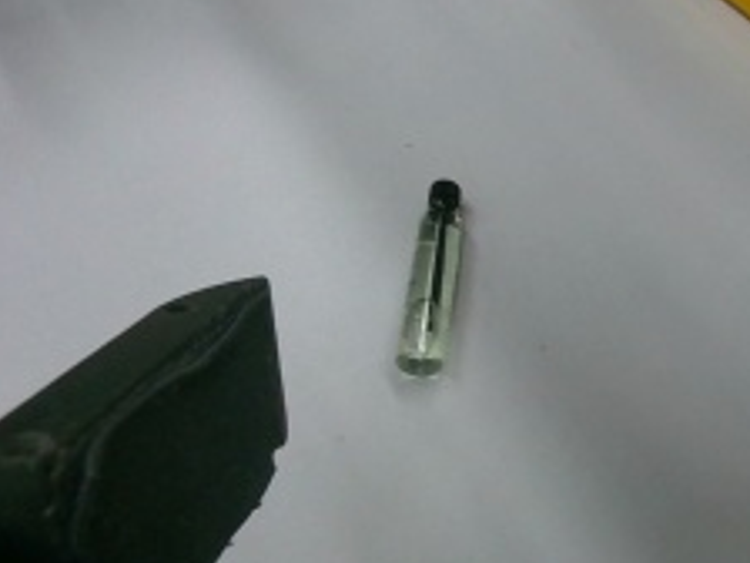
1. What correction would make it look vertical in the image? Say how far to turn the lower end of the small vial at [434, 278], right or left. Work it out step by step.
Ends: lower [419, 376]; upper [449, 181]
Result: turn it 9° right
